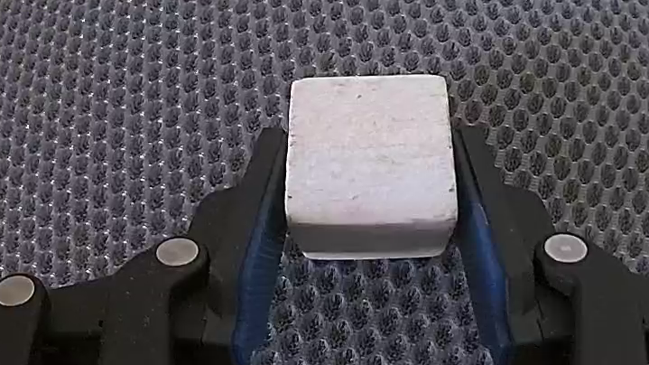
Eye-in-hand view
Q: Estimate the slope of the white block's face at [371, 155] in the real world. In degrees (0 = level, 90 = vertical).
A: 4 degrees
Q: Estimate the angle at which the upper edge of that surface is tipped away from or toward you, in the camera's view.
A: Away by 26 degrees
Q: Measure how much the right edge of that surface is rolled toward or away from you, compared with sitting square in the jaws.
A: 0 degrees
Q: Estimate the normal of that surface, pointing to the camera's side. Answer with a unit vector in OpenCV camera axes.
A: [-0.07, -0.40, -0.91]
